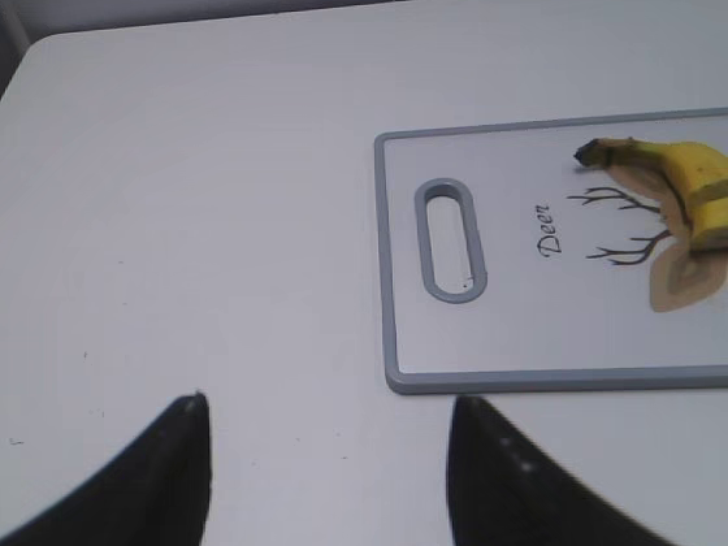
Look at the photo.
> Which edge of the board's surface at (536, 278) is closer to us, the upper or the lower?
lower
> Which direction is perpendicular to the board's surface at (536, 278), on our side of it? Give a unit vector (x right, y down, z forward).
(-0.04, -0.63, -0.77)
